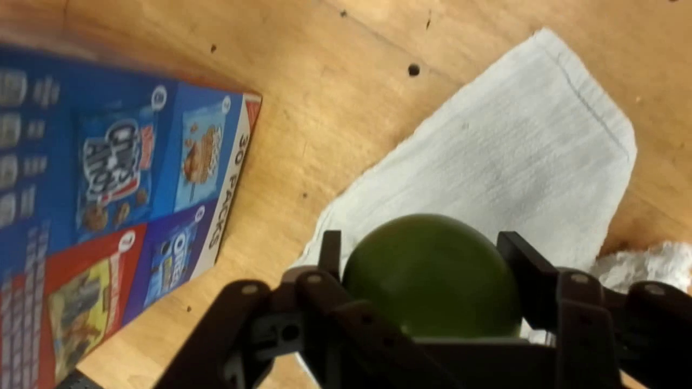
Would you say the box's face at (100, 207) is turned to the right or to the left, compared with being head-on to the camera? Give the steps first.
Normal (right, down, forward): [0.93, 0.36, -0.08]
Result: right
